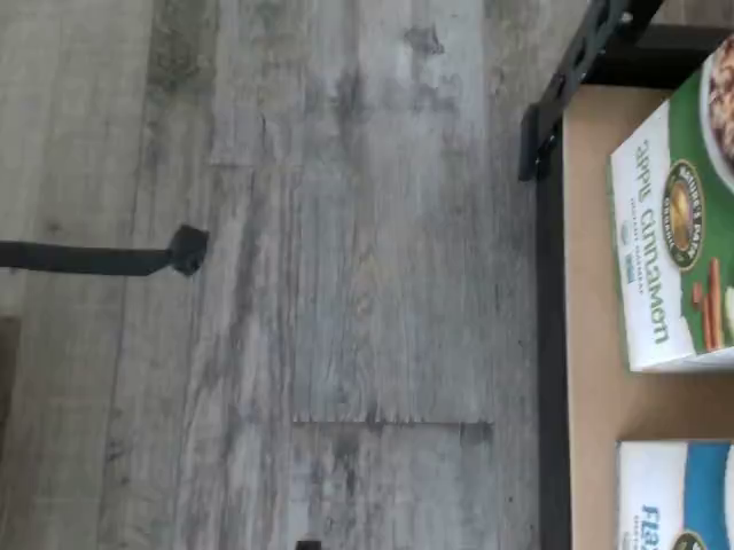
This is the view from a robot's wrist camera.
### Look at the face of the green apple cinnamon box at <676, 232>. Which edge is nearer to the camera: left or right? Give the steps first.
Normal (right, down, forward): x=-1.00, y=0.00, z=-0.04
Result: right

